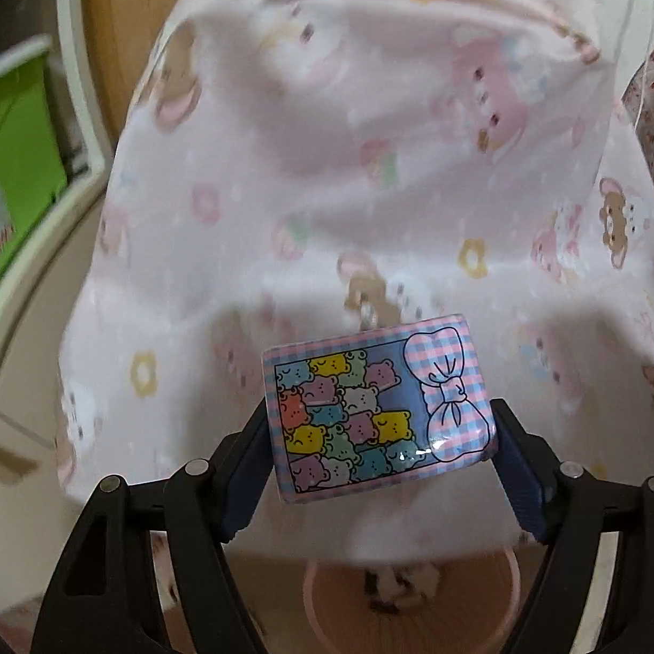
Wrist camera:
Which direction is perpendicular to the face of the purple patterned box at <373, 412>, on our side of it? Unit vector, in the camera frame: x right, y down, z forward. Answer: (-0.10, -0.41, -0.91)
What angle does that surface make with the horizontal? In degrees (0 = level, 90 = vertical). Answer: 10 deg.
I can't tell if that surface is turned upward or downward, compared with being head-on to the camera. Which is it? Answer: Upward.
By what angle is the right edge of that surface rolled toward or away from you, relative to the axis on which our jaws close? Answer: Away from me by 2 deg.
